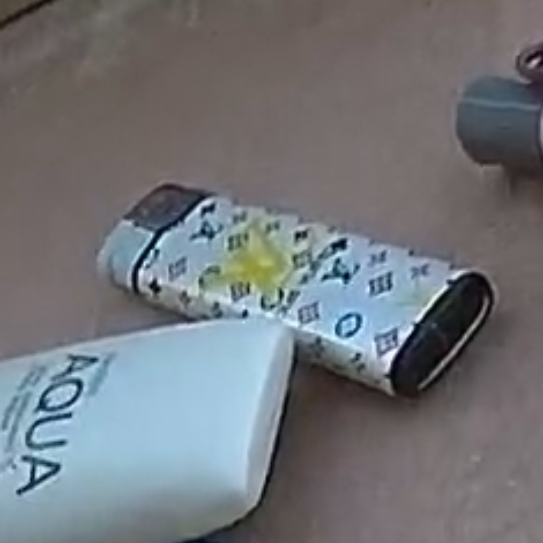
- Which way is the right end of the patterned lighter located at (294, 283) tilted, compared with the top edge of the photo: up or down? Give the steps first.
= Ends: right (473, 356); left (113, 217)
Result: Down
